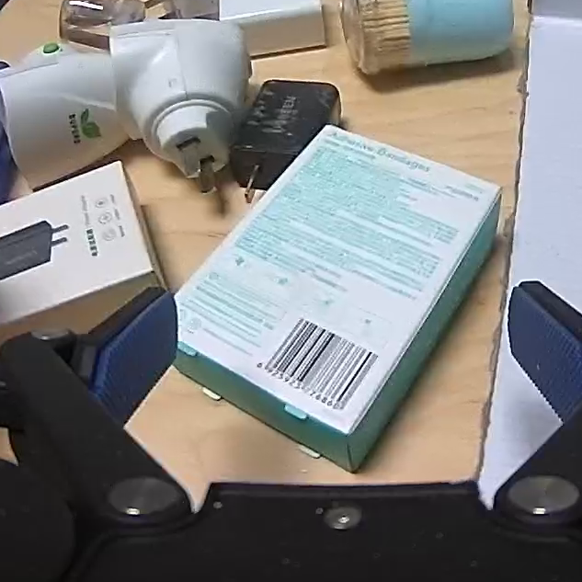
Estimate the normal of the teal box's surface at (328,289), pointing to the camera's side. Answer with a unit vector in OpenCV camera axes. x=-0.13, y=-0.55, z=-0.82
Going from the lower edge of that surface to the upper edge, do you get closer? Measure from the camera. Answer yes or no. no
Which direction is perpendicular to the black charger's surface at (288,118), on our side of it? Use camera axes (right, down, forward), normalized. x=-0.16, y=-0.58, z=-0.80
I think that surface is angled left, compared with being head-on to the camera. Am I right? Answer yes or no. yes
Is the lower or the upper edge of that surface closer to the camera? lower
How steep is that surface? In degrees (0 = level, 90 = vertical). 1°
